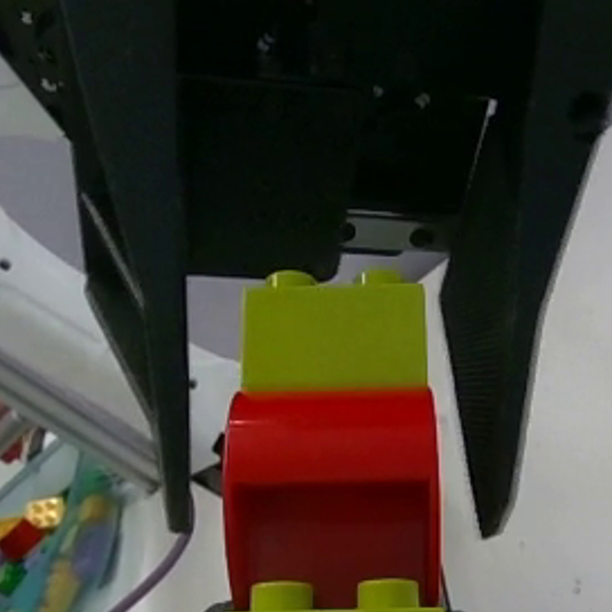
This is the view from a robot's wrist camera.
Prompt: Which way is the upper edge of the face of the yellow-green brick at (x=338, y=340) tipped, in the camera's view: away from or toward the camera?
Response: Away.

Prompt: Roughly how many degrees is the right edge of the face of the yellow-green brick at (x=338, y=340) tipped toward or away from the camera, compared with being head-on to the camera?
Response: 2 degrees away.

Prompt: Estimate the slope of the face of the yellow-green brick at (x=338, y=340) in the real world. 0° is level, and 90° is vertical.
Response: 50 degrees.

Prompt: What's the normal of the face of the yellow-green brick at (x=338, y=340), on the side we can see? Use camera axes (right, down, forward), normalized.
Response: (-0.01, -0.41, -0.91)

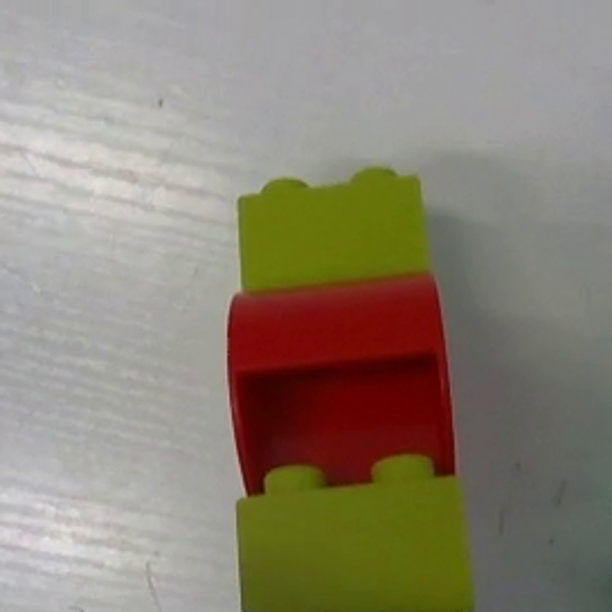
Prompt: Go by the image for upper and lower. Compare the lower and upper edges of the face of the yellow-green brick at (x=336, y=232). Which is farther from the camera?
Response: Upper.

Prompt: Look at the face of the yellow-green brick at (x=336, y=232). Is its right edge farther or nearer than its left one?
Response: Nearer.

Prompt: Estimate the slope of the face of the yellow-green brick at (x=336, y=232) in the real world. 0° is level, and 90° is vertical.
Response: 25 degrees.

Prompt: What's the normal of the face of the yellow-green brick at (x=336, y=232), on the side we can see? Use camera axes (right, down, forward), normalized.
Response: (-0.16, -0.41, -0.90)

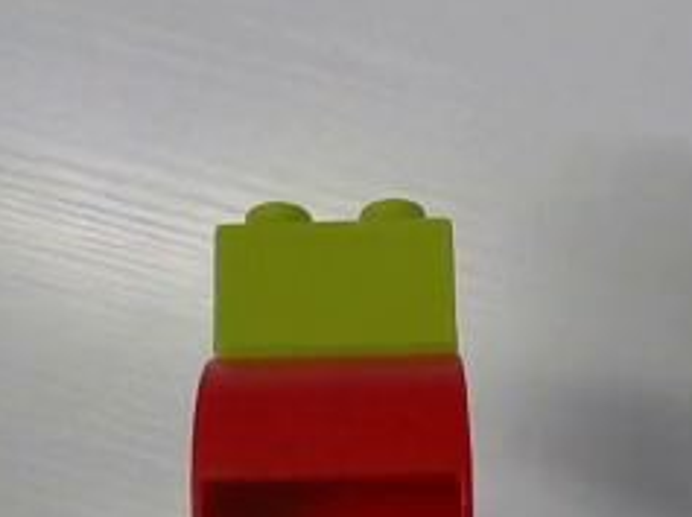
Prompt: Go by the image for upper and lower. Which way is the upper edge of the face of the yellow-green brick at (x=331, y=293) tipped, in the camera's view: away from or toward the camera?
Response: Away.

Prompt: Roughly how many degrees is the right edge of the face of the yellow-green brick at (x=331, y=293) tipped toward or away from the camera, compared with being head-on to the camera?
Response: 4 degrees toward.

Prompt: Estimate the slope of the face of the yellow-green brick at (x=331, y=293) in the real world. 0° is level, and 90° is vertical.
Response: 22 degrees.

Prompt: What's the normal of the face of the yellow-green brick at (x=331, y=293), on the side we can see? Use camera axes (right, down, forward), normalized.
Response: (-0.05, -0.48, -0.87)

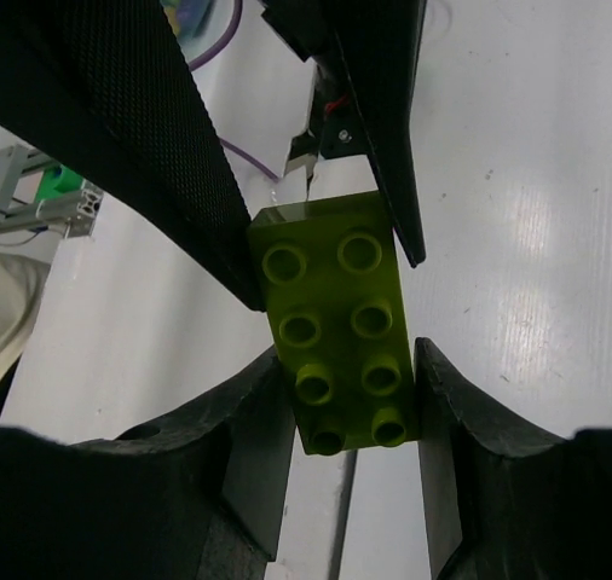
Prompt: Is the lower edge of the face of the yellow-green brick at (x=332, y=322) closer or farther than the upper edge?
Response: Farther.

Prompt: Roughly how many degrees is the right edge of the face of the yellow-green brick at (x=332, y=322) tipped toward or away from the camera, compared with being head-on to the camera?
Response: 3 degrees toward.

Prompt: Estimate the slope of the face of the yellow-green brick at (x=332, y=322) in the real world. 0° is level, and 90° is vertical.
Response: 52 degrees.

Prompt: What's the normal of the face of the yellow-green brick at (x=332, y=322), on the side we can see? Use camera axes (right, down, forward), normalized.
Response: (-0.10, 0.37, -0.92)

